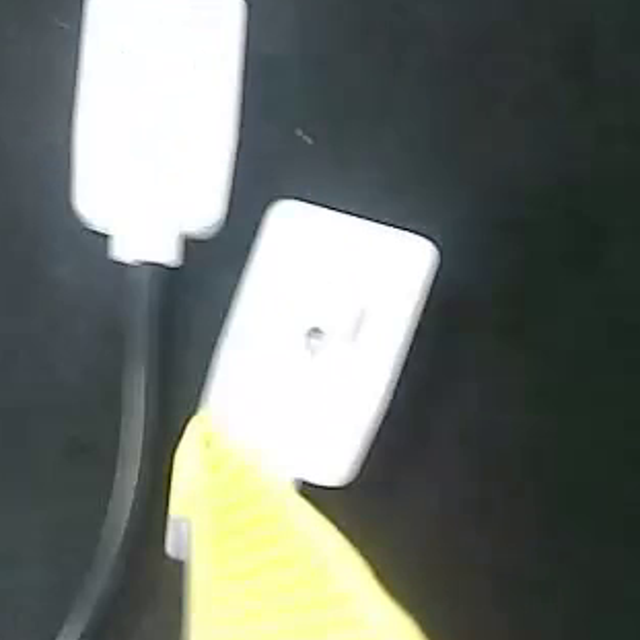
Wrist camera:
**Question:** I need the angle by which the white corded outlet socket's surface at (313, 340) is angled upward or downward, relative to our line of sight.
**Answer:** 6 degrees up

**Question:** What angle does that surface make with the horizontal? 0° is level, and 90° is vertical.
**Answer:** 3 degrees

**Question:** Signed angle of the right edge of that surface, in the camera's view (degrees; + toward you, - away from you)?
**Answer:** -6

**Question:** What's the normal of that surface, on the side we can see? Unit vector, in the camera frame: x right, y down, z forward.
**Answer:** x=0.12, y=-0.13, z=-0.98

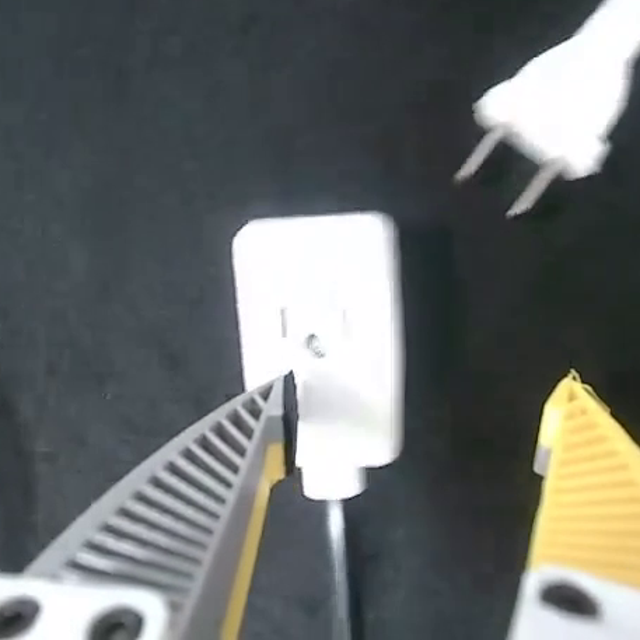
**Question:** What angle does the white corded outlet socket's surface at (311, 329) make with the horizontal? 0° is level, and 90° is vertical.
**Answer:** 4 degrees

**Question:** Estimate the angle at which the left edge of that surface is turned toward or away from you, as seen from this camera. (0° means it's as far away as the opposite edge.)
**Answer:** 12 degrees away

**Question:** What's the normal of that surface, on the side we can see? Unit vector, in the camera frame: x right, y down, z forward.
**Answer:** x=-0.20, y=0.02, z=-0.98

